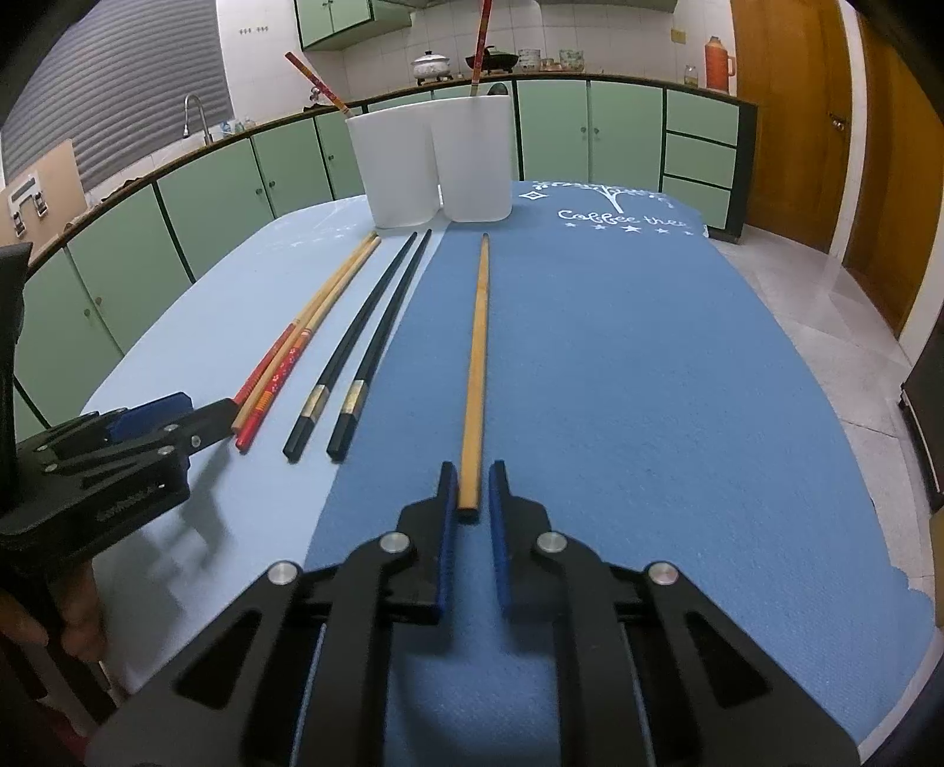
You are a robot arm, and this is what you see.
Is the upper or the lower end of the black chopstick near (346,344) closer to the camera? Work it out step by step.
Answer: Ends: lower (288,461); upper (416,232)
Axis, upper to lower (right, down, forward): x=-0.10, y=0.70, z=-0.71
Result: lower
